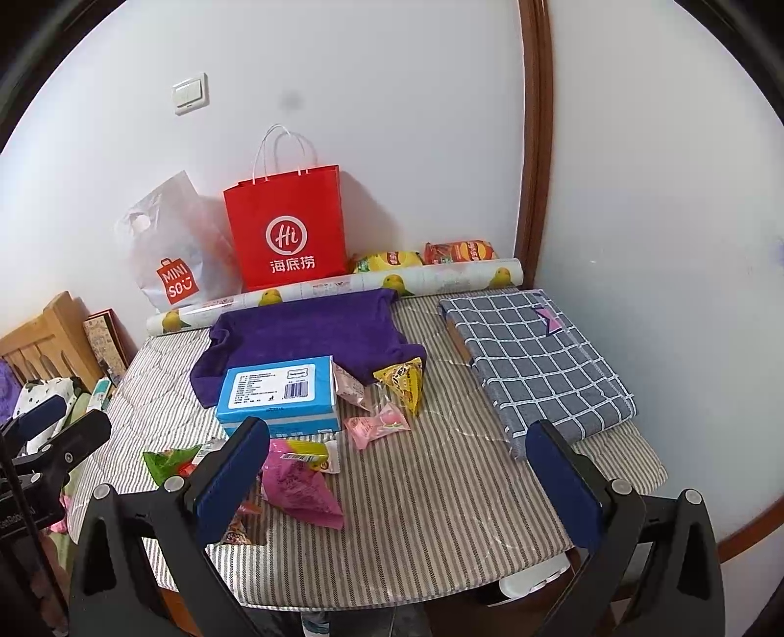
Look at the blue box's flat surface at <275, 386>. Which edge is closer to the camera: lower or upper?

the lower edge

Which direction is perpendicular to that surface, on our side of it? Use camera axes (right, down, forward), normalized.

(-0.03, -0.82, -0.57)

